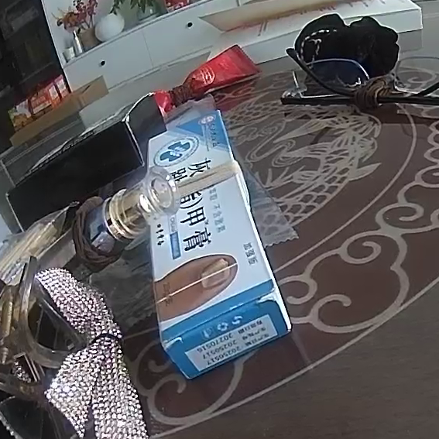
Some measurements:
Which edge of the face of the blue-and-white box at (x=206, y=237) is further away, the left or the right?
Left
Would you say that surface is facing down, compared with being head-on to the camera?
No
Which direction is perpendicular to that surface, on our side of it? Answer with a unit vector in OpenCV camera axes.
(-0.34, -0.73, -0.59)
